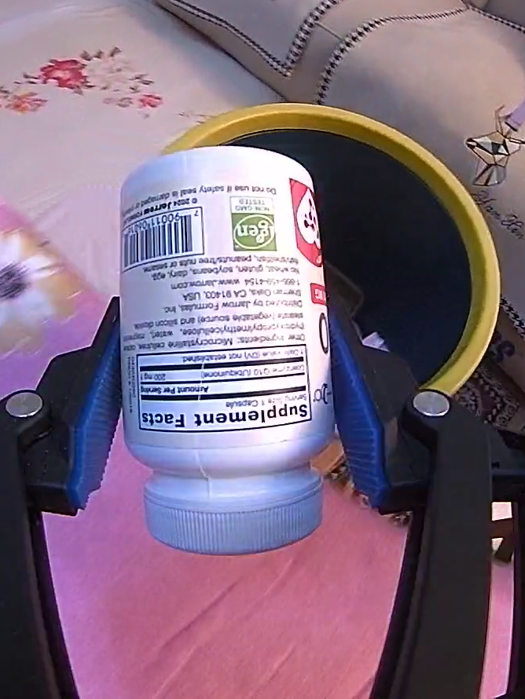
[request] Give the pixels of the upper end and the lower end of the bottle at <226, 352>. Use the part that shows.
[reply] <218, 146> and <234, 553>
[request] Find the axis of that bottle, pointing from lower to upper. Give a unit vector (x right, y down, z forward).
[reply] x=-0.06, y=-1.00, z=0.08
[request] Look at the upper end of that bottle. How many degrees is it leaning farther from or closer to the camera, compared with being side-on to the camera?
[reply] Farther from the camera by 5°
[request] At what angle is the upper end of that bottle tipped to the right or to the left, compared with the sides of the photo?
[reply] To the left by 2°
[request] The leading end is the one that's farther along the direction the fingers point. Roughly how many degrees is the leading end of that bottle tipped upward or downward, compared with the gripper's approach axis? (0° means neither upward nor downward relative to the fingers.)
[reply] Upward by 52°
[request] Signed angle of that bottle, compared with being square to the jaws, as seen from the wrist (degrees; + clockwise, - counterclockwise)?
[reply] -3
